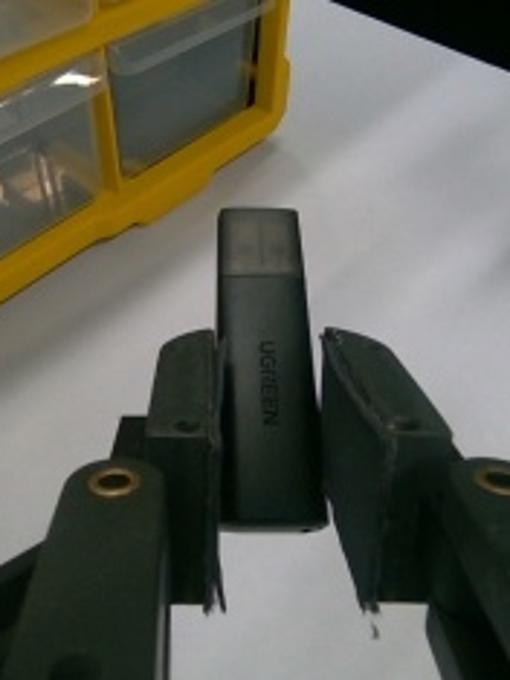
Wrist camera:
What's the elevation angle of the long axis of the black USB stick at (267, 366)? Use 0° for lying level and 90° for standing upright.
19 deg.
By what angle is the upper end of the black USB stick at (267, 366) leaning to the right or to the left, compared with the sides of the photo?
5 deg left.
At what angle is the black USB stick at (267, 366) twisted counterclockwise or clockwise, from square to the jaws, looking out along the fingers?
3 deg CCW.
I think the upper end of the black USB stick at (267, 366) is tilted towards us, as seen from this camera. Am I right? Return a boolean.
False
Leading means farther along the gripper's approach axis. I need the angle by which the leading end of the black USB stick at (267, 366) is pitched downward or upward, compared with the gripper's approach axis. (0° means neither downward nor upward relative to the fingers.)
54 deg up.
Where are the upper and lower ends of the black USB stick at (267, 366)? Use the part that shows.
(254, 207) and (280, 529)
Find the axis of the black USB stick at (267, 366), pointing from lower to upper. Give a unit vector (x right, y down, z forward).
x=-0.07, y=-0.94, z=0.33
